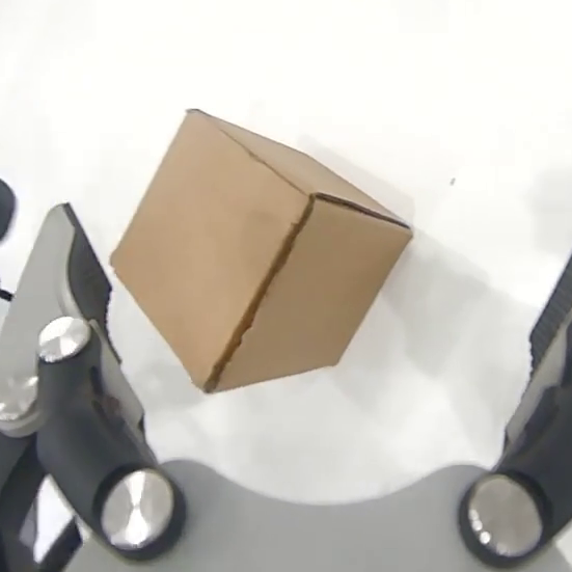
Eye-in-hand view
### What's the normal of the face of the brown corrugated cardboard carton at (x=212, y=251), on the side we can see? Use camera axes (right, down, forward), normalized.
(-0.59, -0.01, -0.81)

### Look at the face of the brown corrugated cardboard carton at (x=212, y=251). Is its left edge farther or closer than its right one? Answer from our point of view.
farther

